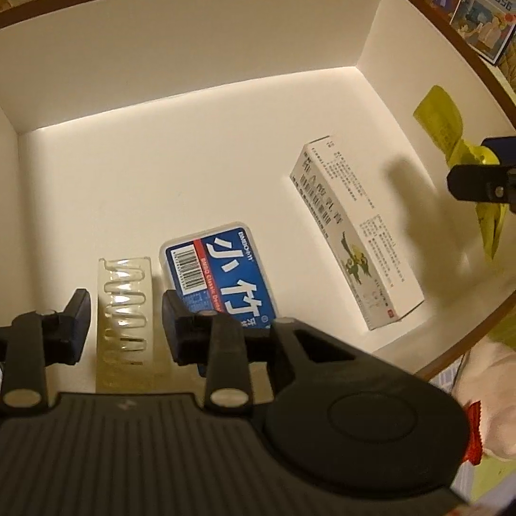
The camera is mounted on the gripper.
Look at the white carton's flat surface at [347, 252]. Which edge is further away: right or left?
Left.
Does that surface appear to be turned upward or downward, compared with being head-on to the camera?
Down.
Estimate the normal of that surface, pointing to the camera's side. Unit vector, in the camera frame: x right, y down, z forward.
[-0.87, 0.36, -0.34]
